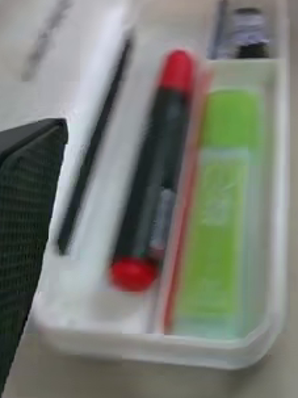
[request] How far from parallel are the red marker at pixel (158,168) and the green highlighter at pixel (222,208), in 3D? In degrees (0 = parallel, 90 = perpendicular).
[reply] 4°
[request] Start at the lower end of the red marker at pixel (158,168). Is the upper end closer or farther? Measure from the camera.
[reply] farther
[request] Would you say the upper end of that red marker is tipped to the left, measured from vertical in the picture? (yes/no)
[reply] no
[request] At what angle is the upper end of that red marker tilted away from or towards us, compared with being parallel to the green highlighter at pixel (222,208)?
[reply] away by 4°
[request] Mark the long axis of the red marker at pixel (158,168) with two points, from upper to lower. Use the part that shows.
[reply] (183,50) and (132,291)
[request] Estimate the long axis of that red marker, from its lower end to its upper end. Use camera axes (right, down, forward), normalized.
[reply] (0.17, -0.83, 0.53)
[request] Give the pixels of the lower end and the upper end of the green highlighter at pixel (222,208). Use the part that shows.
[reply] (206,337) and (236,89)
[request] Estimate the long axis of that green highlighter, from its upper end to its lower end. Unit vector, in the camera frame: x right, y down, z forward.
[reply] (-0.19, 0.86, -0.47)
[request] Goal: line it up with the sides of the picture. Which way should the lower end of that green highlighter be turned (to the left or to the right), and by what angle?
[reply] turn it right by 7°
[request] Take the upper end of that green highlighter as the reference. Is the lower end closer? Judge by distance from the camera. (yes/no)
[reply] yes
